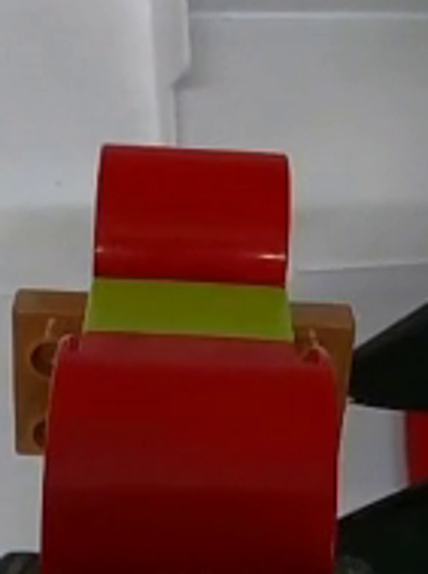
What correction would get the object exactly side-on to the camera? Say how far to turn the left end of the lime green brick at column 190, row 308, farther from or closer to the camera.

0 deg

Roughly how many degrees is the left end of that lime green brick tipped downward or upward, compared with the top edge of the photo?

upward by 3 deg

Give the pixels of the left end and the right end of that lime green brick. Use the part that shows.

column 87, row 303 and column 294, row 314

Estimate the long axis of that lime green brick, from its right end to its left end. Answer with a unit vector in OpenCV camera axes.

x=-1.00, y=-0.05, z=-0.02

